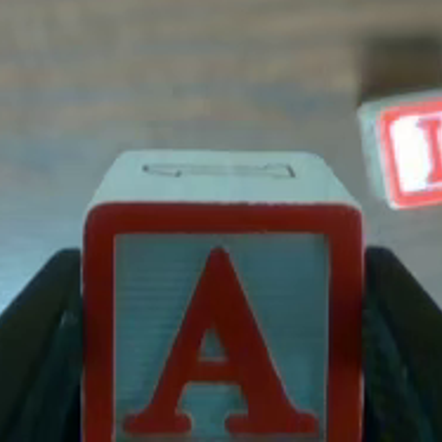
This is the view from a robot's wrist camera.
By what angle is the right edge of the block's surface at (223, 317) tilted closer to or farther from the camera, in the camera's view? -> Farther by 3°.
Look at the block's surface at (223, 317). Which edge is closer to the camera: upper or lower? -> Upper.
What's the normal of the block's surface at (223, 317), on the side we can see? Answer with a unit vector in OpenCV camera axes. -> [0.04, 0.19, -0.98]
